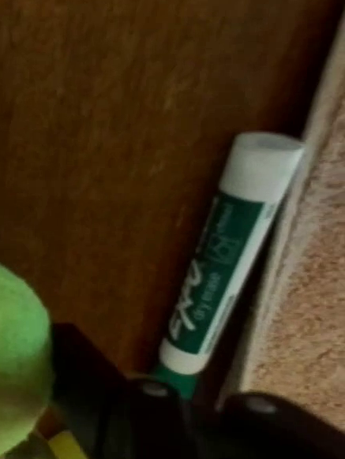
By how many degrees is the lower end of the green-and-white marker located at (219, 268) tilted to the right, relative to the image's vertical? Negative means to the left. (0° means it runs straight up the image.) -23
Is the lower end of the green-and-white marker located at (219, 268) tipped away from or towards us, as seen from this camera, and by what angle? 27° away
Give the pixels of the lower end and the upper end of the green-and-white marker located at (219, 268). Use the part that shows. (168, 391) and (275, 134)
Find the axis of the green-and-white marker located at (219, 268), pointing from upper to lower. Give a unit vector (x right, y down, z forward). [-0.25, 0.88, 0.41]
